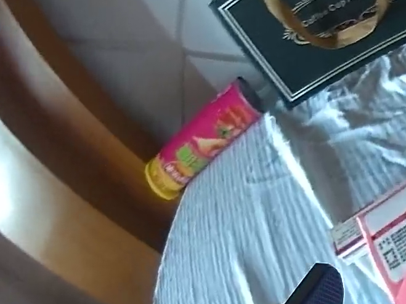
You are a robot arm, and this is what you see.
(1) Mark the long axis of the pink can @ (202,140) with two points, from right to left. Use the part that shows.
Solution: (255,92) and (153,190)
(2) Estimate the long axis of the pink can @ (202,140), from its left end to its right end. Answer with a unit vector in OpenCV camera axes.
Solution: (0.69, -0.58, -0.43)
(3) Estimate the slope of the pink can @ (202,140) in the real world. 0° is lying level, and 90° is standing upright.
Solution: 0 deg
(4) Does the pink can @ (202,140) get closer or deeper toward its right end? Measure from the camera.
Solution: closer
